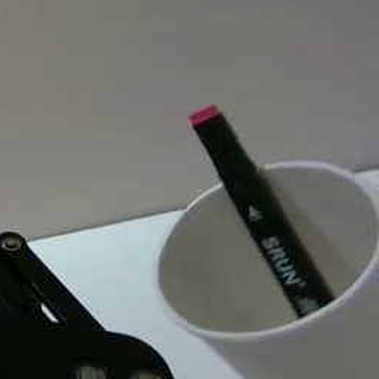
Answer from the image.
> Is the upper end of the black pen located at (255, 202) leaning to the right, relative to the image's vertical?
No
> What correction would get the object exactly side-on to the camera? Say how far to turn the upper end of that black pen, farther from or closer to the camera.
Turn it 5 degrees farther from the camera
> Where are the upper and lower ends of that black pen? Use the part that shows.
(201, 110) and (320, 311)
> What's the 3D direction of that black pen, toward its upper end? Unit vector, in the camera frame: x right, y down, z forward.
[-0.43, -0.90, -0.03]
